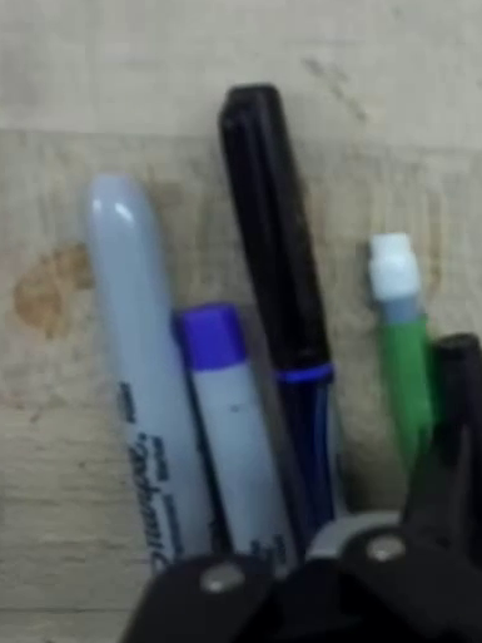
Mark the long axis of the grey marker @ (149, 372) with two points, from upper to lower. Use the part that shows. (115, 173) and (183, 565)
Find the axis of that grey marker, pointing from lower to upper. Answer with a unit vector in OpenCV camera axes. (-0.13, -0.98, -0.15)
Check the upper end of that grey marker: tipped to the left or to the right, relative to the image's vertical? to the left
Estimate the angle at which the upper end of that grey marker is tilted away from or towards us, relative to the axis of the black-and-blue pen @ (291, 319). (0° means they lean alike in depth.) 3° away from us
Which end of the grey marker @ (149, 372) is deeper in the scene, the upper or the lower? the lower end
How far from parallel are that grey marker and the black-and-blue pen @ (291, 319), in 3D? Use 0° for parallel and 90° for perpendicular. 5°
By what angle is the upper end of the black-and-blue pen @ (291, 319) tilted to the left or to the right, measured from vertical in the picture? 12° to the left
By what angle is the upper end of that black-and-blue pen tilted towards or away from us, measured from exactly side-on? 13° towards us
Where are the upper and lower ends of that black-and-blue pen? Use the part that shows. (243, 85) and (336, 540)
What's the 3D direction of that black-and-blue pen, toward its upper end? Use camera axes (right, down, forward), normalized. (-0.19, -0.96, -0.21)
